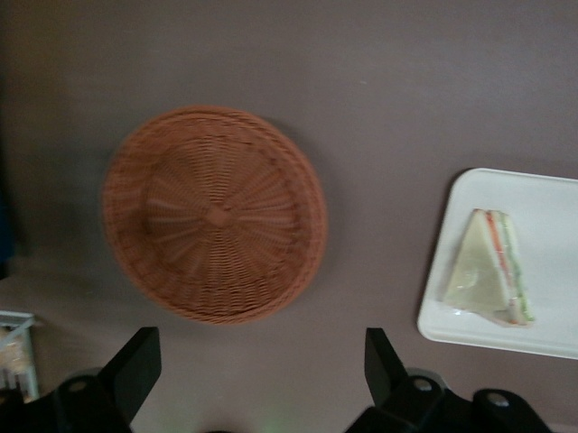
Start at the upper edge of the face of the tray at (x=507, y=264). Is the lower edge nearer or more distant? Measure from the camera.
More distant
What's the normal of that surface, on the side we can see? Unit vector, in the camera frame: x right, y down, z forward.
x=-0.07, y=0.29, z=-0.96
